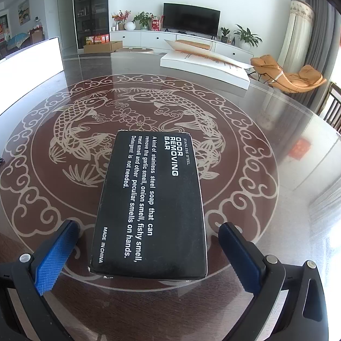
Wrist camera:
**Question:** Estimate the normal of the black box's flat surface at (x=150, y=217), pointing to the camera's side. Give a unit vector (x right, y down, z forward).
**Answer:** [0.13, -0.61, -0.78]

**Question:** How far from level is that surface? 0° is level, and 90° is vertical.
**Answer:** 0°

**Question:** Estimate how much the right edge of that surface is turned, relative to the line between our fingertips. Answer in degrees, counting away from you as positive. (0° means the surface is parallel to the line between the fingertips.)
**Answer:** 1

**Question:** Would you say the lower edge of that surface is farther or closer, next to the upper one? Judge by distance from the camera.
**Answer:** closer

